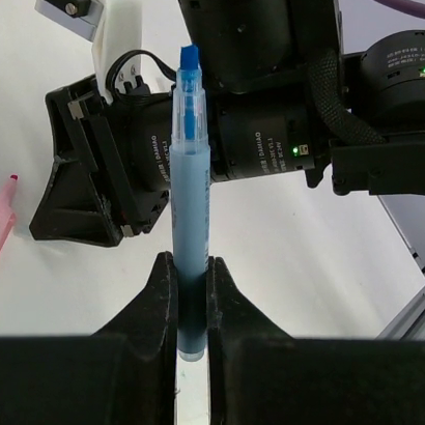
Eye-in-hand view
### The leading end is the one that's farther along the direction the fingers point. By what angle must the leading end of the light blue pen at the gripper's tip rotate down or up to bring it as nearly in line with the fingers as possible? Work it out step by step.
Ends: upper (188, 46); lower (192, 360)
Axis, lower to upper (right, down, forward): x=0.01, y=-0.92, z=-0.40
Fingers: x=-0.01, y=-0.76, z=0.66
Result: turn it 65° down

